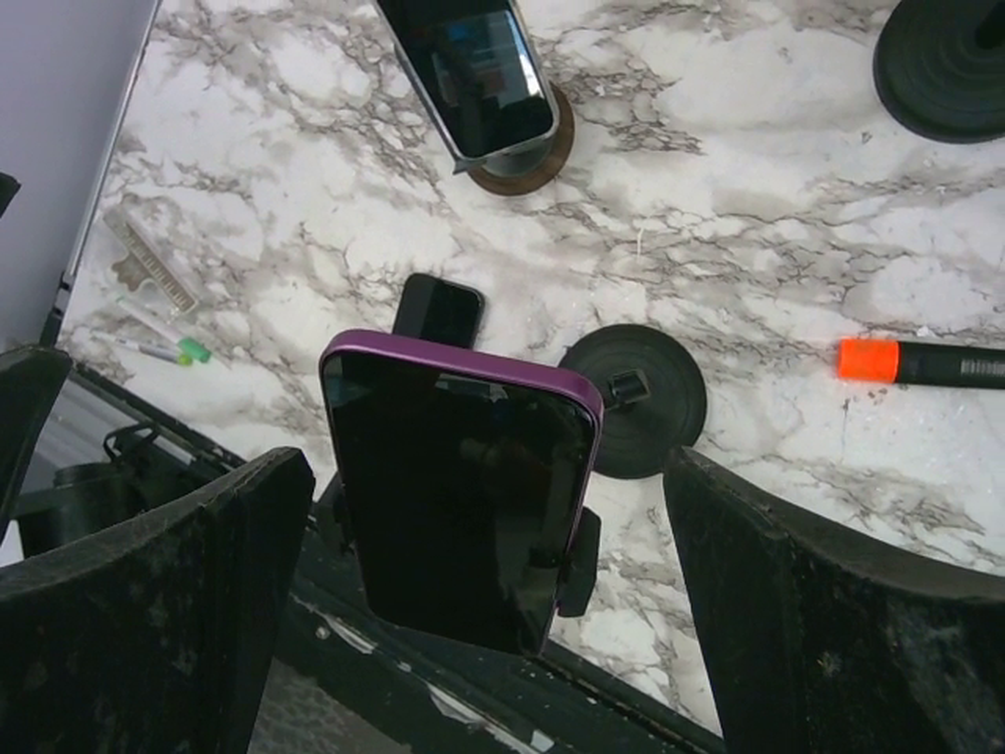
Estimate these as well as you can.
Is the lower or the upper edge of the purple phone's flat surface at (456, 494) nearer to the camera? Upper
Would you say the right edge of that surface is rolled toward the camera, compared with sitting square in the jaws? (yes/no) Yes
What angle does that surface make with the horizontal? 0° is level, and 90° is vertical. 42°
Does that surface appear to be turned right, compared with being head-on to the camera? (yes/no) No
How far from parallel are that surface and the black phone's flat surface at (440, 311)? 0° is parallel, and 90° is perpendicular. 41°
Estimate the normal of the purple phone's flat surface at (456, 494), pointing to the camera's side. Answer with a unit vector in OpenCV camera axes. [-0.20, 0.67, -0.72]
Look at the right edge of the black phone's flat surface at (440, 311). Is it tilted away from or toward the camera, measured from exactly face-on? Toward
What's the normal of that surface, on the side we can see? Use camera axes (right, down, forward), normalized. [-0.34, 0.02, -0.94]
